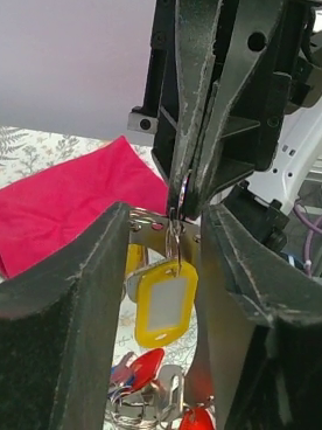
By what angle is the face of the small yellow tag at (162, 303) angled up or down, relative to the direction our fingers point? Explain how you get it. Normal (right, down, forward): x=0.11, y=0.63, z=-0.77
Fingers: x=0.01, y=-0.84, z=0.54
Result: Up by 18 degrees.
